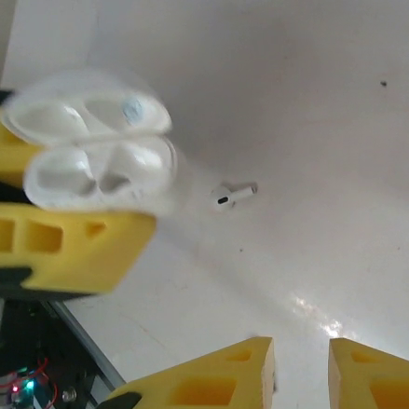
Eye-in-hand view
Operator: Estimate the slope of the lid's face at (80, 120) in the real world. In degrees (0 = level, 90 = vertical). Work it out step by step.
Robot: Normal (right, down, forward): (-0.05, 0.86, -0.51)
Up: (-0.72, -0.05, -0.69)
Result: 70 deg
